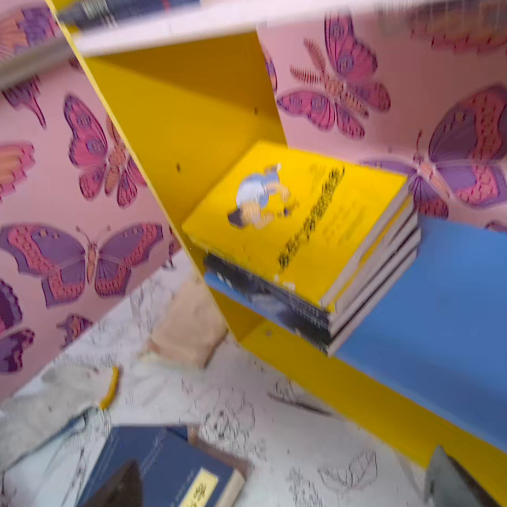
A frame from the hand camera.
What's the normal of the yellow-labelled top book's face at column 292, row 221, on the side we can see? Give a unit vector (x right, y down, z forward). (-0.42, -0.62, -0.66)
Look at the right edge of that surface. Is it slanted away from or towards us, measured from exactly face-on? towards
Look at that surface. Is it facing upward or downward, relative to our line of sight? up
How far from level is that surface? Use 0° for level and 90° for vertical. 8°
